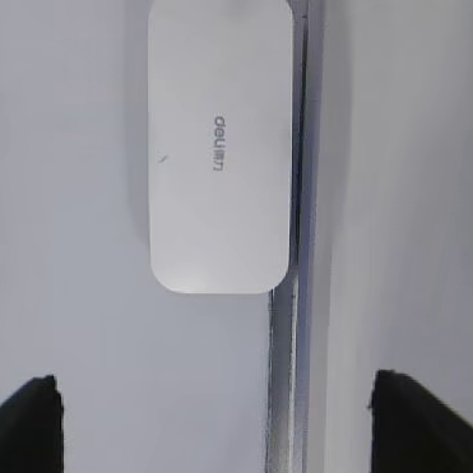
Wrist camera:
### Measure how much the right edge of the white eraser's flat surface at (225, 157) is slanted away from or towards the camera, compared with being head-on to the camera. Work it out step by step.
Normal (right, down, forward): [-0.04, 0.03, -1.00]
Result: towards by 3°

